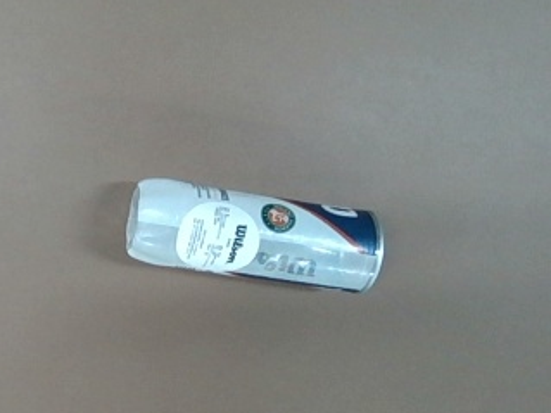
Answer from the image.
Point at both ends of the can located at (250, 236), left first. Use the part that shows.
(128, 215) and (382, 258)

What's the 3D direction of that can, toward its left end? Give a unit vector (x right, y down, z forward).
(-0.93, -0.17, -0.33)

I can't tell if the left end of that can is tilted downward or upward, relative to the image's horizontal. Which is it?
Upward.

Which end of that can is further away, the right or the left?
The right end.

